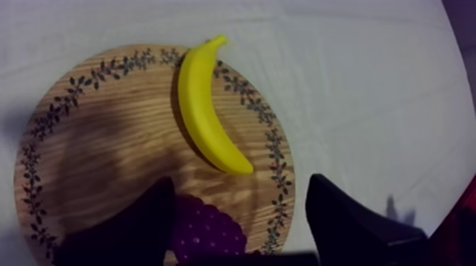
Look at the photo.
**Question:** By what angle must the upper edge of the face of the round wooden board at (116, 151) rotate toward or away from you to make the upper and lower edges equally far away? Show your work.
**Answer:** Normal (right, down, forward): x=0.37, y=-0.14, z=-0.92
Result: Turn it toward me by 4°

